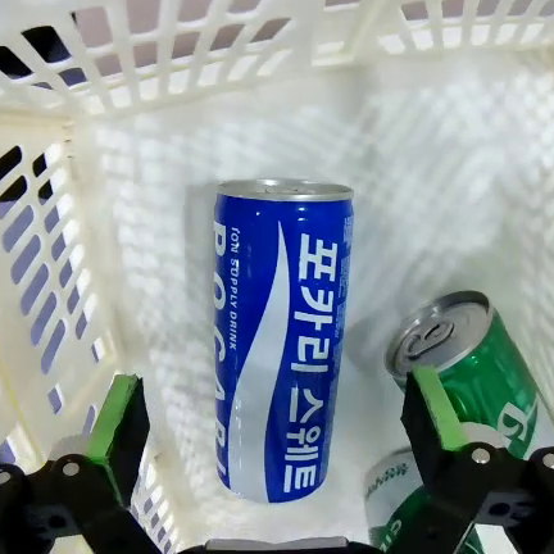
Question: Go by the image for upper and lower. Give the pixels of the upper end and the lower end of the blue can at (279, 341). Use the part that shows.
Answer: (289, 179) and (267, 502)

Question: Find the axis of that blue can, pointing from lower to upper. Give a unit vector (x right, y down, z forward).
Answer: [0.06, -0.96, -0.27]

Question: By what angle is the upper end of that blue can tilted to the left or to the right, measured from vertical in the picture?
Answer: to the right by 4°

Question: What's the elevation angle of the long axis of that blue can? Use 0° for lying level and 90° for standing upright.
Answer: 2°

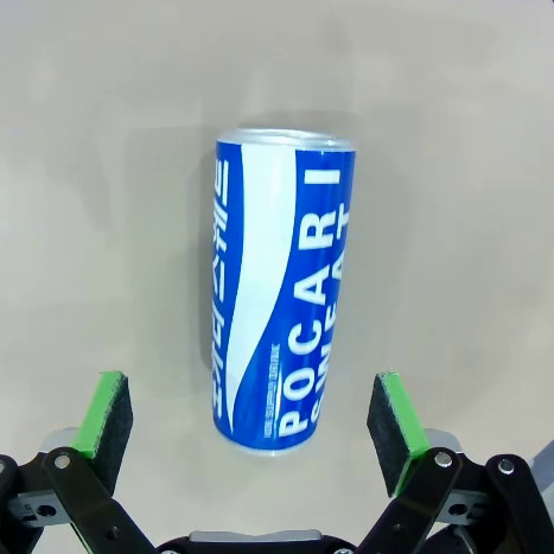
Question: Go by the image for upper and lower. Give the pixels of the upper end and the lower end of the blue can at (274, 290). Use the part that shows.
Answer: (283, 129) and (263, 451)

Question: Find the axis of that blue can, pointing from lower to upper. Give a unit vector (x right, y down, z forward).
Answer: [0.06, -0.93, -0.37]

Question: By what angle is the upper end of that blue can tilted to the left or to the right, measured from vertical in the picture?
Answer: to the right by 4°

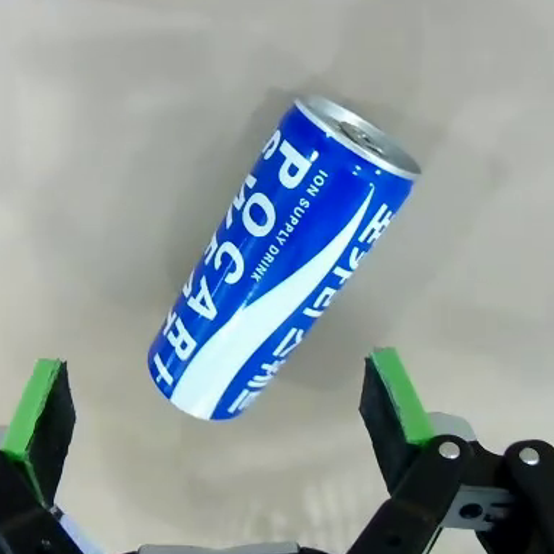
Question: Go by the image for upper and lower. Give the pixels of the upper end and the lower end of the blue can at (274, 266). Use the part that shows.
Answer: (366, 121) and (179, 407)

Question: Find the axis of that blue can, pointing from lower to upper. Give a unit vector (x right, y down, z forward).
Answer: [0.49, -0.74, -0.47]

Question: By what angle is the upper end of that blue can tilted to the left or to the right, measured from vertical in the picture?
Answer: to the right by 33°

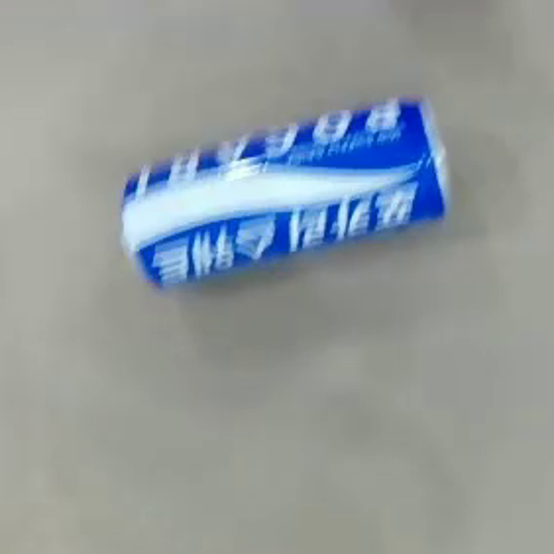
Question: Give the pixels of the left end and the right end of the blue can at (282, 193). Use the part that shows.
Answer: (123, 241) and (444, 154)

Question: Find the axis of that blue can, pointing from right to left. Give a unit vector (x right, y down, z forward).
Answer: [-0.95, 0.25, 0.19]

